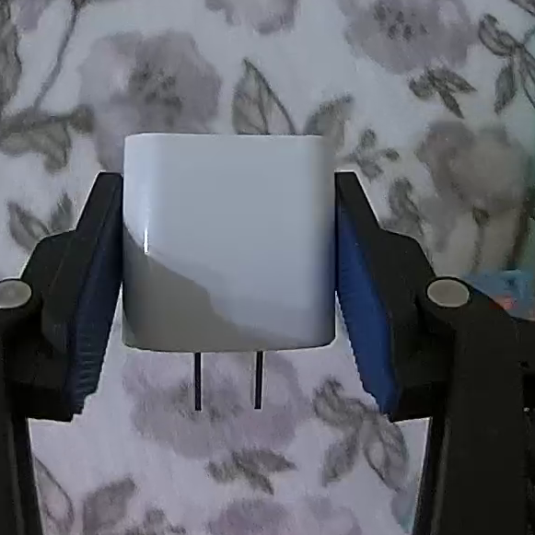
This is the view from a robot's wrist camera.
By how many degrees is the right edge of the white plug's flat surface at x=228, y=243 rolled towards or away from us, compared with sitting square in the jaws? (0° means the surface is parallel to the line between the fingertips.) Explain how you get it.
Normal (right, down, forward): x=0.10, y=0.04, z=-0.99
Line between the fingertips: x=1.00, y=-0.02, z=0.09
Result: 0 deg

